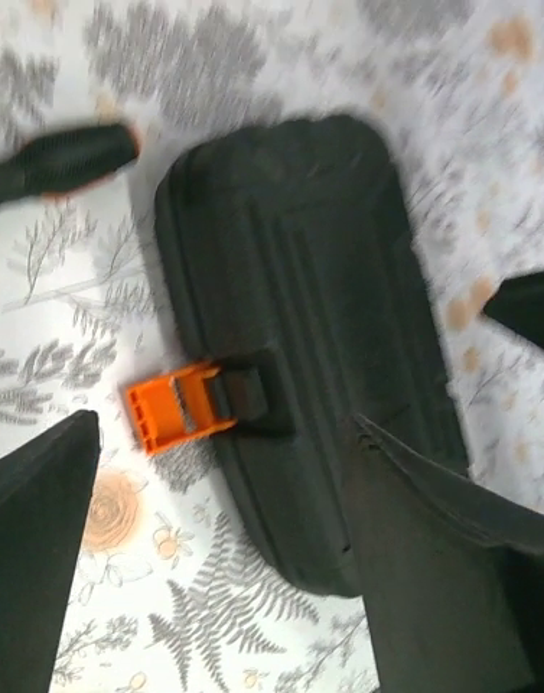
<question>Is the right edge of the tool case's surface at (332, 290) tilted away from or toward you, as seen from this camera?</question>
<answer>Away from me</answer>
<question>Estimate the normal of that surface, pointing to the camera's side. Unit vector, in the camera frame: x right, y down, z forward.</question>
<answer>(0.60, -0.05, -0.80)</answer>
